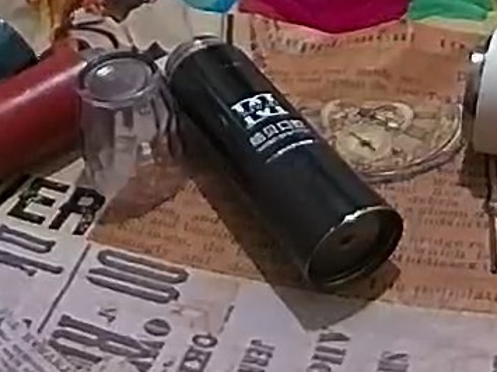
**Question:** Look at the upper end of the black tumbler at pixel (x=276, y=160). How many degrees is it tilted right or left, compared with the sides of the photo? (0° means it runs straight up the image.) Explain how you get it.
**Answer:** Ends: upper (x=184, y=44); lower (x=372, y=271)
Result: Left by 40°

